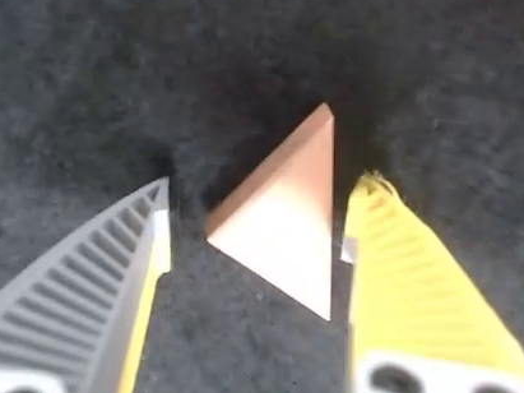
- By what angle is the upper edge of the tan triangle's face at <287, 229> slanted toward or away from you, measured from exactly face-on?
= Toward by 36 degrees
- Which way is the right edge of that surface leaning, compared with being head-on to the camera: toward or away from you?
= Away
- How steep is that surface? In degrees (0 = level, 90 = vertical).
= 2 degrees
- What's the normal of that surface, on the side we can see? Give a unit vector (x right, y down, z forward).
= [0.12, 0.54, -0.83]
